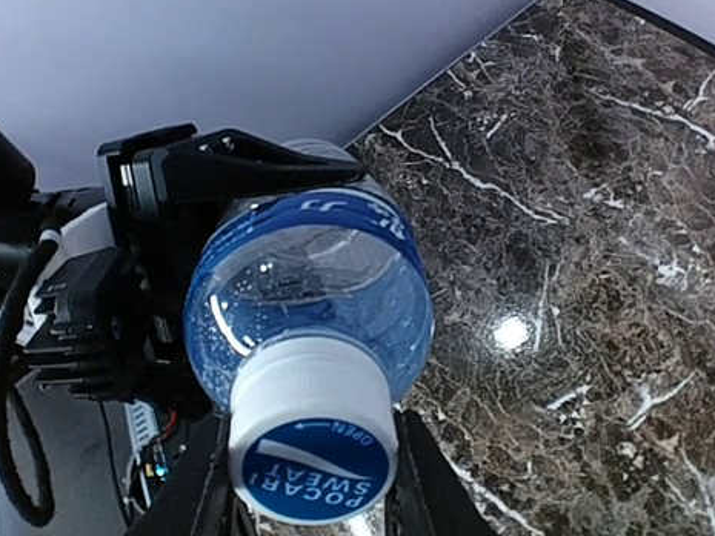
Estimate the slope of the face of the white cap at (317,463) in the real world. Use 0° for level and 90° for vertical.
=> 58 degrees
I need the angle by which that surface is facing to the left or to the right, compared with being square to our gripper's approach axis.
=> 5 degrees right
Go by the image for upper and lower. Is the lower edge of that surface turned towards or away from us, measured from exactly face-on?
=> away
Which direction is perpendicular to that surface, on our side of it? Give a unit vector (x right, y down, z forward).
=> [0.15, 0.33, -0.93]
